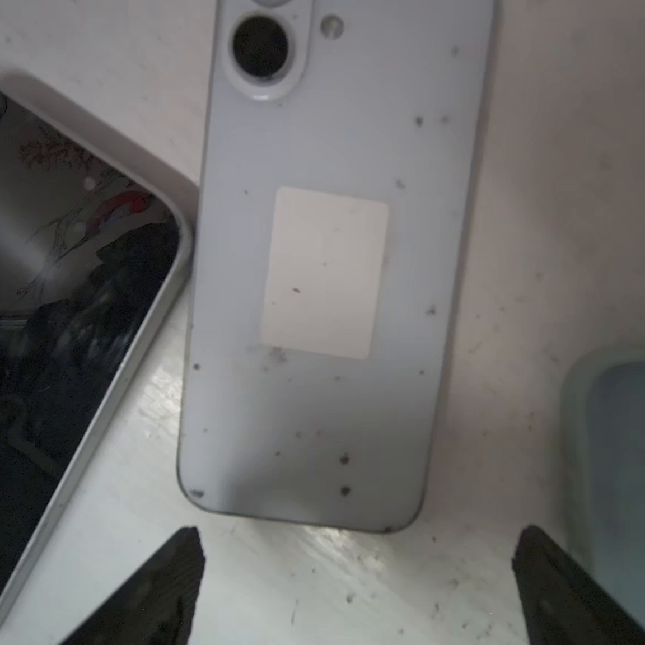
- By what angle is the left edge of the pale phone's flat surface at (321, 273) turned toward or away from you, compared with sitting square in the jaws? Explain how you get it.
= Normal (right, down, forward): [-0.07, 0.06, -1.00]
Line between the fingertips: [1.00, 0.00, -0.09]
Result: 1° toward
